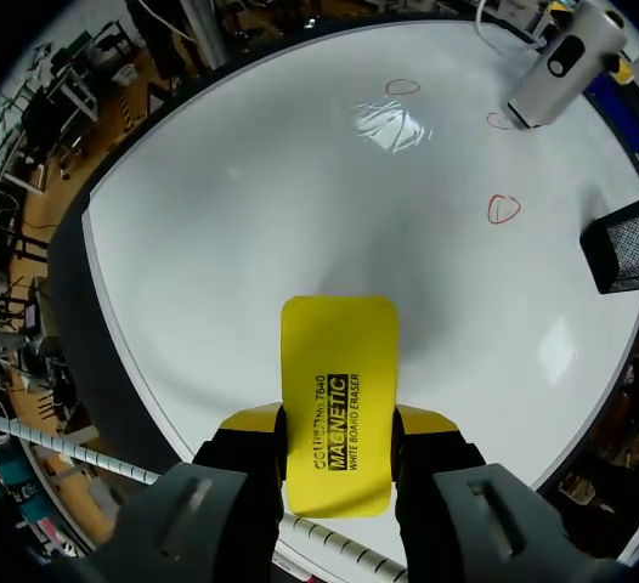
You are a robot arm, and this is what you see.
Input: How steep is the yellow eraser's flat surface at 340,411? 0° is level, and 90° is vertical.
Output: 4 deg
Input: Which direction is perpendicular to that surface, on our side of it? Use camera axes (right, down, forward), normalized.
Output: [-0.04, -0.16, -0.99]
